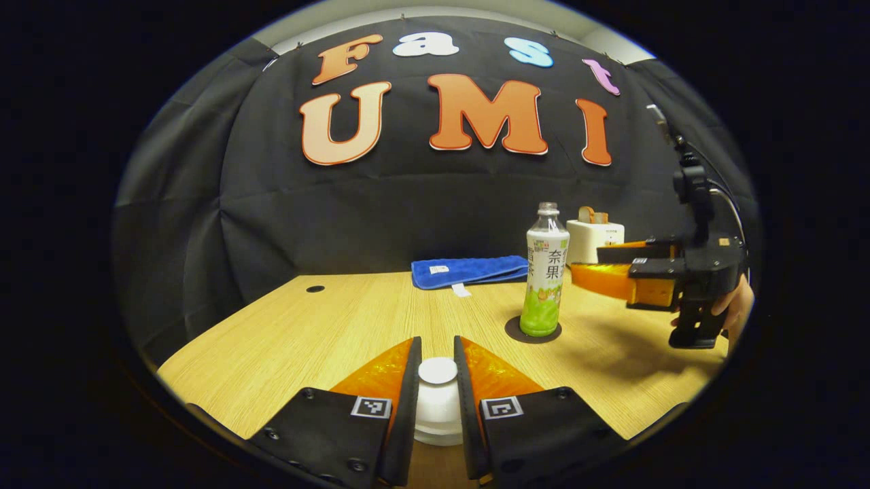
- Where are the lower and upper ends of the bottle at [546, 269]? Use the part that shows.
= [534, 336] and [548, 202]
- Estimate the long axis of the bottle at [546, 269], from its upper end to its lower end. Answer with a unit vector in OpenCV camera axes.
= (0.07, 0.97, 0.21)
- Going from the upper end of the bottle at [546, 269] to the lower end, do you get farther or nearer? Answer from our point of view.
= Farther
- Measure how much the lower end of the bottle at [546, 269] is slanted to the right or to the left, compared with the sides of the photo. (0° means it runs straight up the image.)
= To the left by 6 degrees
